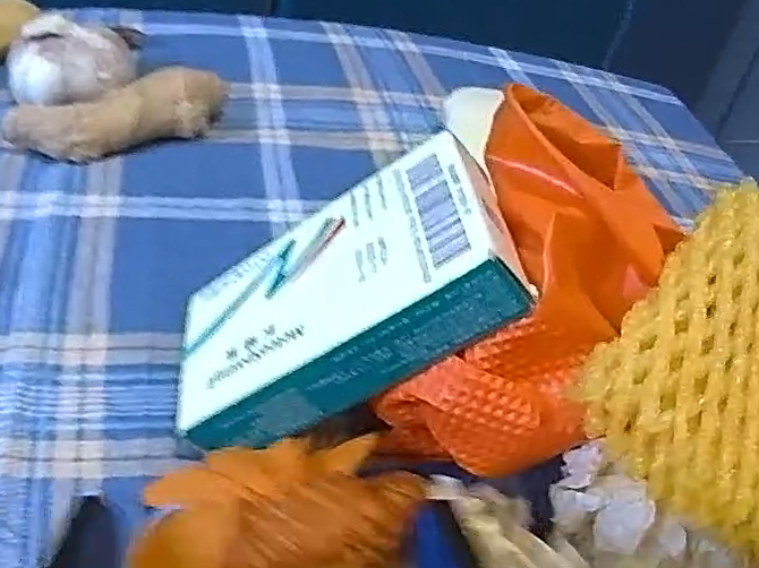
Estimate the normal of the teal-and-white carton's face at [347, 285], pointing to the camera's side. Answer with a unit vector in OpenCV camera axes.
[-0.57, -0.53, -0.63]
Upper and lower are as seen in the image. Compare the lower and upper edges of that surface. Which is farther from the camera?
Upper
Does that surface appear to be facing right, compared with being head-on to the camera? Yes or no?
No
